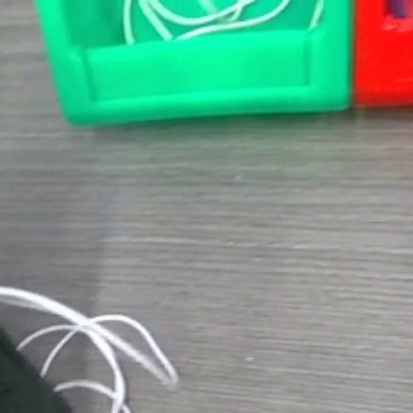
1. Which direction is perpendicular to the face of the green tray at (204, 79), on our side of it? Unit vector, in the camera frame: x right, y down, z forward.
(-0.23, 0.33, -0.92)
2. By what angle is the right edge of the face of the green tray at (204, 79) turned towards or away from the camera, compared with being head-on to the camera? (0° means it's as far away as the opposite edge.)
Towards the camera by 14 degrees
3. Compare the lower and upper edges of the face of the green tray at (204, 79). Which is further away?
The lower edge
